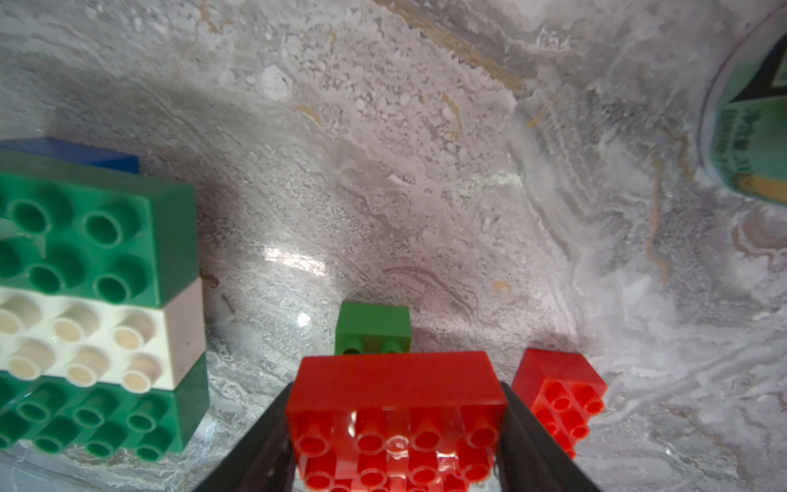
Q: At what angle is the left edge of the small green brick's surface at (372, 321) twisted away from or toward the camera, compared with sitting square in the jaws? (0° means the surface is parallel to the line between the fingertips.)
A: Toward the camera by 7°.
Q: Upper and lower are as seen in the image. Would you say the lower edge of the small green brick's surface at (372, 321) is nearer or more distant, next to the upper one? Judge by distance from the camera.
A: Nearer.
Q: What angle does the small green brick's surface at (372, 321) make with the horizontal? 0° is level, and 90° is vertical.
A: 86°.
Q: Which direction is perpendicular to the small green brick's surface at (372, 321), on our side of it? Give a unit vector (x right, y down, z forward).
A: x=0.12, y=-0.88, z=-0.45
